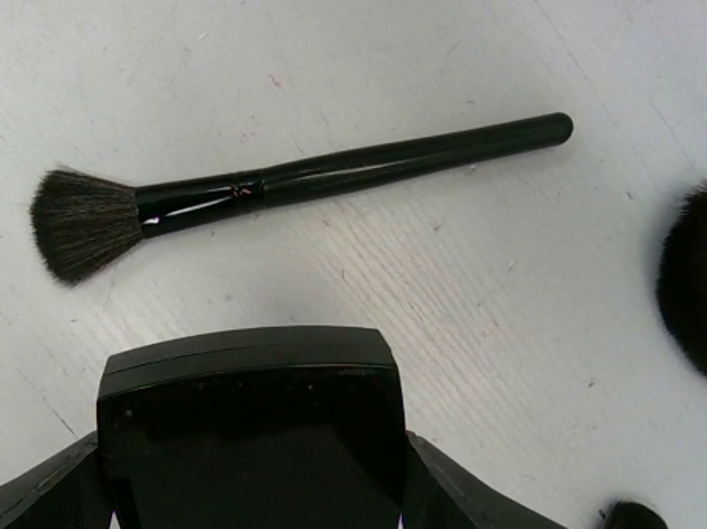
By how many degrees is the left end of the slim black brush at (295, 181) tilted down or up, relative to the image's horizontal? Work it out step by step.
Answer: Ends: left (33, 235); right (573, 126)
Result: down by 11 deg
